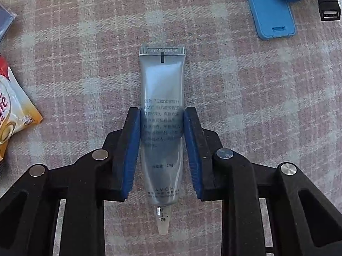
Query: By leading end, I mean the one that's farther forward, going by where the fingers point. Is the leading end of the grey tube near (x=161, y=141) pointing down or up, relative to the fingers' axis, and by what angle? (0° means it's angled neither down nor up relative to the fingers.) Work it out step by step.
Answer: Ends: upper (x=161, y=46); lower (x=161, y=234)
Axis, lower to upper (right, down, forward): [0.00, -0.99, -0.14]
Fingers: [-0.04, -0.56, 0.82]
Result: 64 degrees up.
